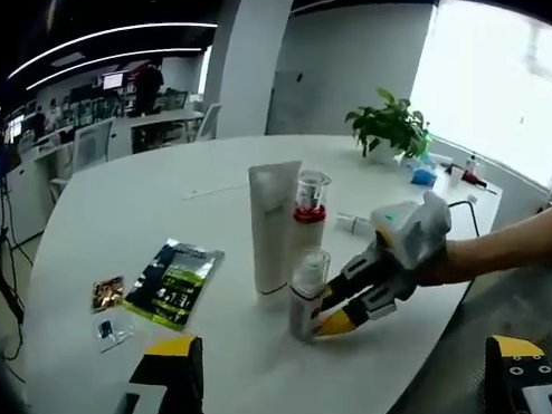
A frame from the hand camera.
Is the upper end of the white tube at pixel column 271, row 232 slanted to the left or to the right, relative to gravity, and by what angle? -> Left by 1°.
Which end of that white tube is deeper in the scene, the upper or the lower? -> Lower.
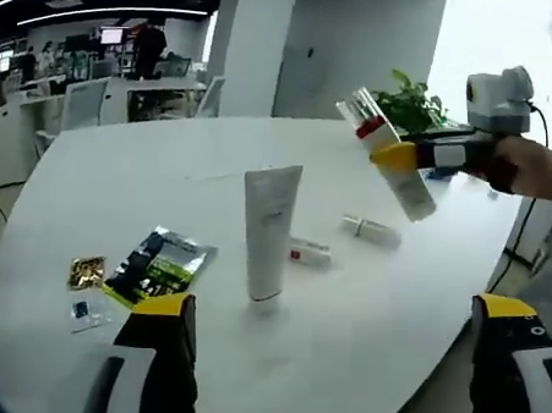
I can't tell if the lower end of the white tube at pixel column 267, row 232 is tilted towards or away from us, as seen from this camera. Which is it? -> Away.
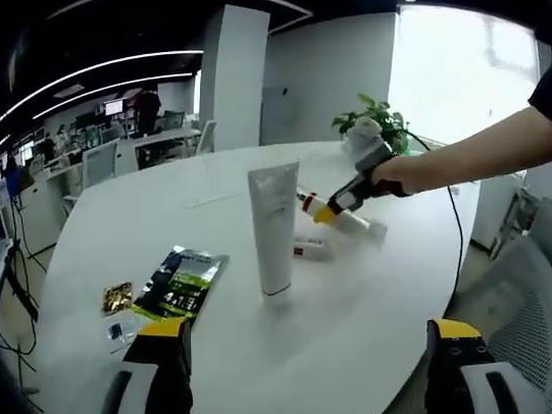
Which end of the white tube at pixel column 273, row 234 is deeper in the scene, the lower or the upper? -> Lower.
